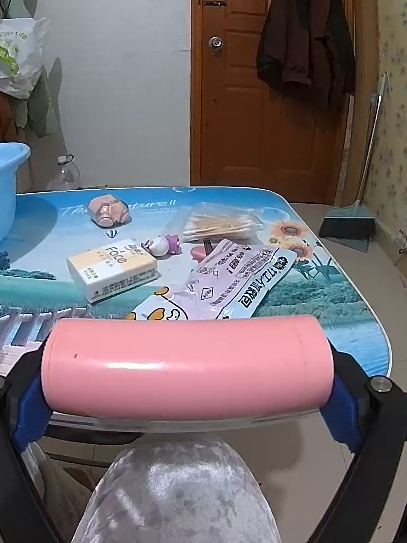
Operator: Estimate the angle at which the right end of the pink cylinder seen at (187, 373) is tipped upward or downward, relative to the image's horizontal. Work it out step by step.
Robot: Ends: right (333, 358); left (41, 367)
Result: upward by 2°
